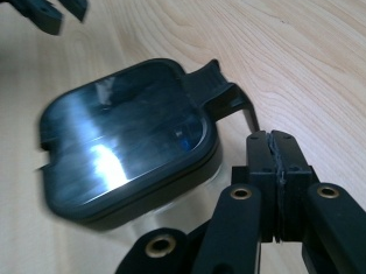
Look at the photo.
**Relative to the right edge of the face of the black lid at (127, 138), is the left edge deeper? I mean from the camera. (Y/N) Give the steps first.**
Normal (right, down, forward): x=-0.23, y=-0.54, z=-0.81
Result: Y

